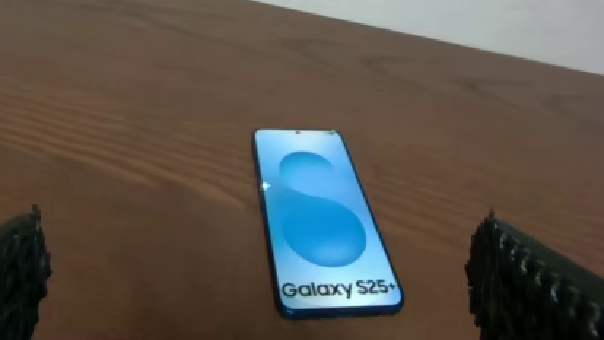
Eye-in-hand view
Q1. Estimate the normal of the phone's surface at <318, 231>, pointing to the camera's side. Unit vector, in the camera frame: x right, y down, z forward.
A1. [0.18, -0.72, -0.66]

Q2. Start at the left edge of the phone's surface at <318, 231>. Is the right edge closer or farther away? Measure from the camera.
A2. Farther away

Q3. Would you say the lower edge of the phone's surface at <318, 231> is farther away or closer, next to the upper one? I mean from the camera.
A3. Closer

